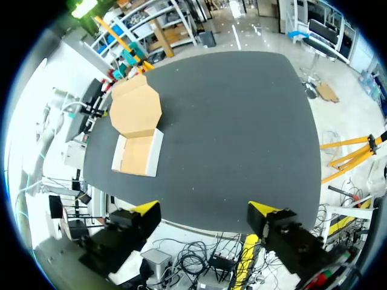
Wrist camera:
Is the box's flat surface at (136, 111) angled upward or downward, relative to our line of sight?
downward

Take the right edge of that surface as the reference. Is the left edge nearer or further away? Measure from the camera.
further away

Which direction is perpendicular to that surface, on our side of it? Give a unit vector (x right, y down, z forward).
[-0.34, 0.39, -0.86]

